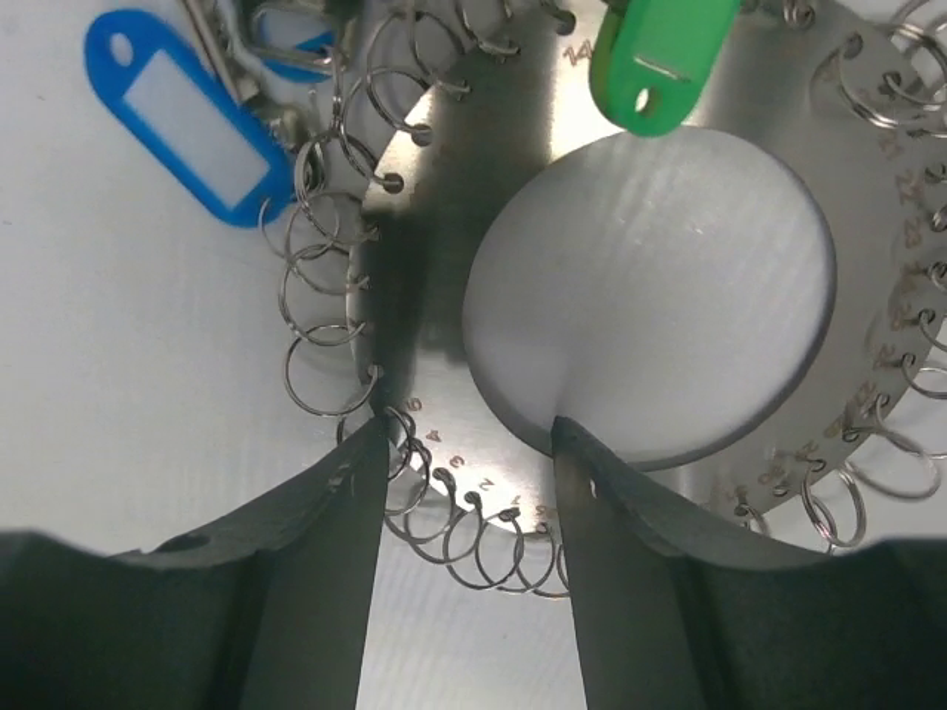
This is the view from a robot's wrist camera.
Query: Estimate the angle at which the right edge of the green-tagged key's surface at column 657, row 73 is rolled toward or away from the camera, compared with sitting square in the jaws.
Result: 4° away
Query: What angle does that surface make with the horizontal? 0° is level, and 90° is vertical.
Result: 8°
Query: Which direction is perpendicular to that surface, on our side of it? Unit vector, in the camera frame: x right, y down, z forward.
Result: x=0.07, y=0.51, z=-0.86
